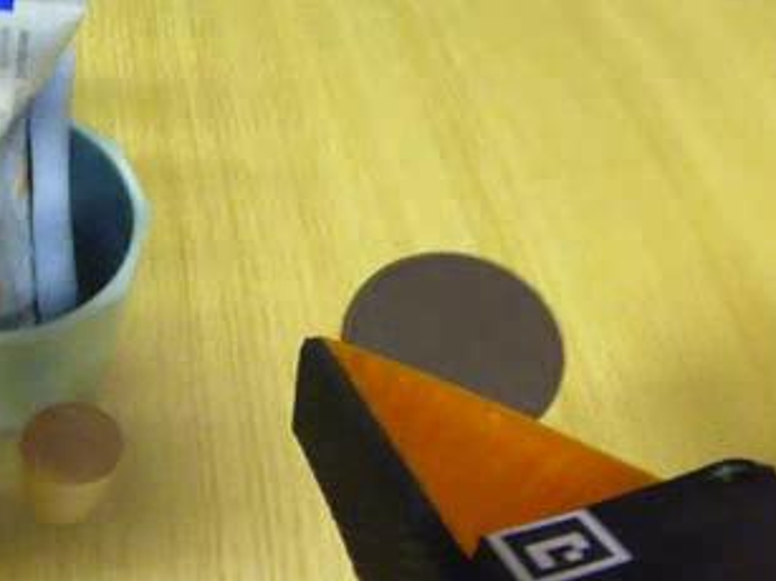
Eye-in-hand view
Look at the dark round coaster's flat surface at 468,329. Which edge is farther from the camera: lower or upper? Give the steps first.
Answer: Normal (right, down, forward): (0.37, -0.42, -0.83)
Result: The upper edge
